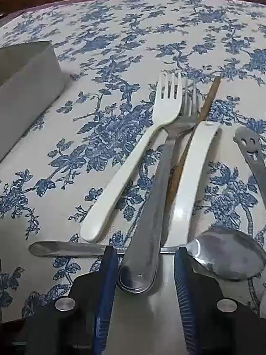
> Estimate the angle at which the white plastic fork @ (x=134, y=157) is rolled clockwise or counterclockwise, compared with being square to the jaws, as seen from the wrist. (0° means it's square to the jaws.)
CW by 34 deg
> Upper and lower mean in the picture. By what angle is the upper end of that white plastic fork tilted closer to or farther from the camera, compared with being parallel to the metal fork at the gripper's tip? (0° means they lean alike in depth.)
closer by 7 deg
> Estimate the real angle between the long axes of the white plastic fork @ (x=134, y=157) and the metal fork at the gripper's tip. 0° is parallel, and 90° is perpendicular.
9 deg
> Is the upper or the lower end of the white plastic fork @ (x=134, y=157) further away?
upper
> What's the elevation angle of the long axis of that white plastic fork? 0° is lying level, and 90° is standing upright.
2 deg
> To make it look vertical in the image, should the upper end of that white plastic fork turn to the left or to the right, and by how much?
turn it left by 32 deg
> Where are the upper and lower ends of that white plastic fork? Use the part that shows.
(x=187, y=76) and (x=84, y=239)
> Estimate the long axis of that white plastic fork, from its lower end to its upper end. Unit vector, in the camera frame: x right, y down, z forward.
x=0.43, y=-0.73, z=0.53
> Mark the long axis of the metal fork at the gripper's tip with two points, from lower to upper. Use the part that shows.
(x=128, y=292) and (x=192, y=85)
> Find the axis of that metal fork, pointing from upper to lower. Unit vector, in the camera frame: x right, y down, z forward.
x=-0.30, y=0.72, z=-0.62
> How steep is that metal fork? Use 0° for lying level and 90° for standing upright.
6 deg
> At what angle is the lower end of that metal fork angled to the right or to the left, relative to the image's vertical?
left by 17 deg
